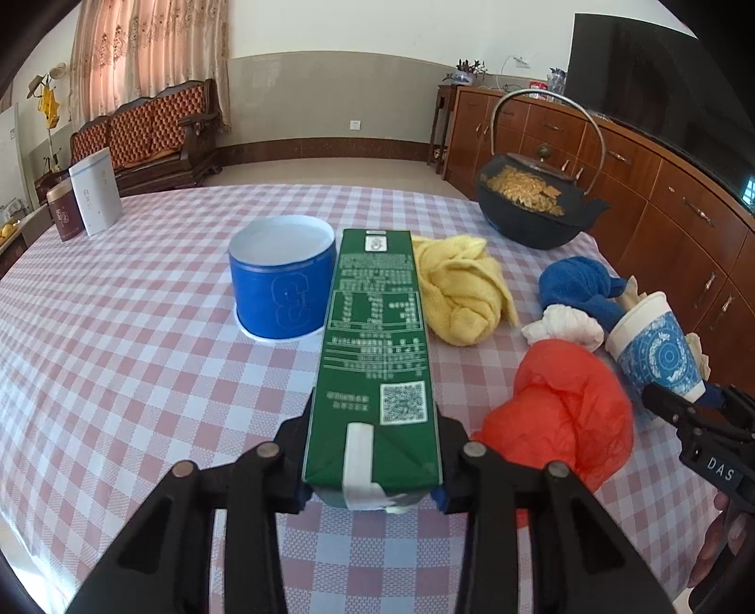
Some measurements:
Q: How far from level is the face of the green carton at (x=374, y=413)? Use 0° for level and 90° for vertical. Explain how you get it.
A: Normal (right, down, forward): [0.04, -0.72, -0.69]
Up: [0.09, -0.73, -0.67]
Result: 3 degrees.
